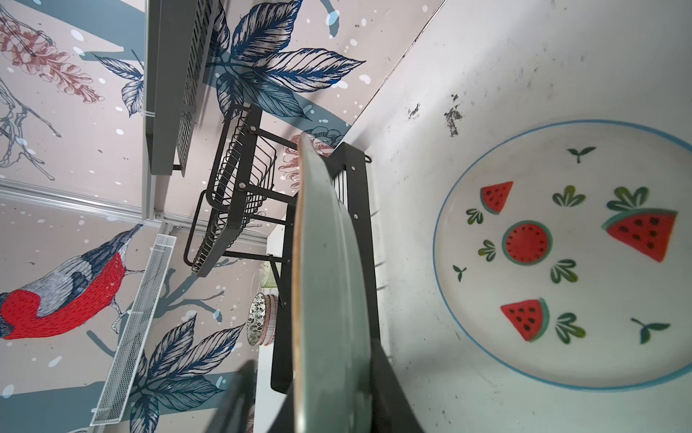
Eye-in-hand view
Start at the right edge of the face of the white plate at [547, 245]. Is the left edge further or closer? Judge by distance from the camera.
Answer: Further
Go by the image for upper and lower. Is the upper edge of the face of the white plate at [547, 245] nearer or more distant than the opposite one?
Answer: More distant
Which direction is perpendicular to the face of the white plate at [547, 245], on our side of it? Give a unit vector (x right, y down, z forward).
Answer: x=-0.83, y=-0.26, z=-0.49
